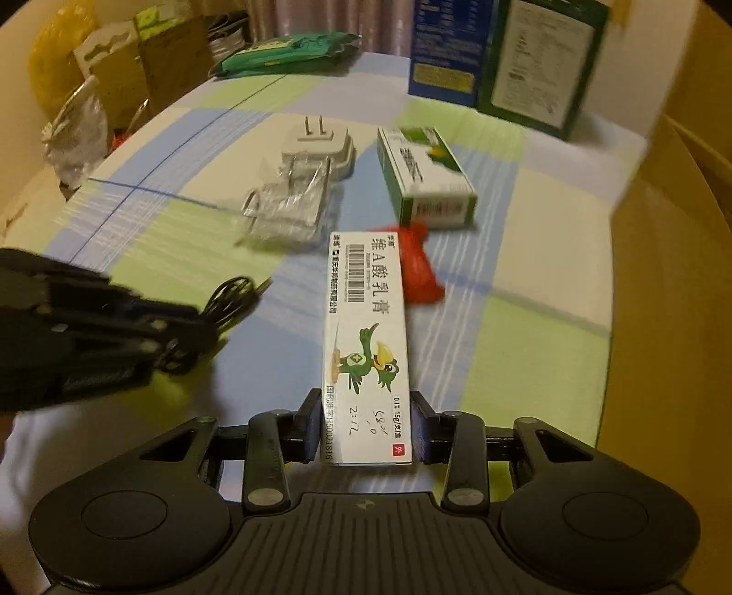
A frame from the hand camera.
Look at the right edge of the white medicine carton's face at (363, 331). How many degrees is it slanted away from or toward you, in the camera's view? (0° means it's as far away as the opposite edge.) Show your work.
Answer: Normal (right, down, forward): [-0.01, -0.59, -0.81]
Result: Toward by 1°.
